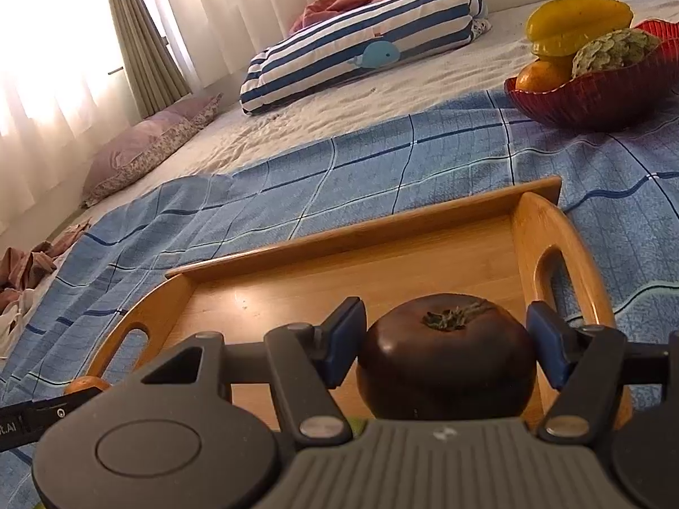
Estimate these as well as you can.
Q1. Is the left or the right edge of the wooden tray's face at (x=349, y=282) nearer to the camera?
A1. Right.

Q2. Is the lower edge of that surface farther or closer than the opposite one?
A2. Closer.

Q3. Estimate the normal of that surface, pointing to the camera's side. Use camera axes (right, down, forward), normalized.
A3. [-0.41, -0.75, -0.51]

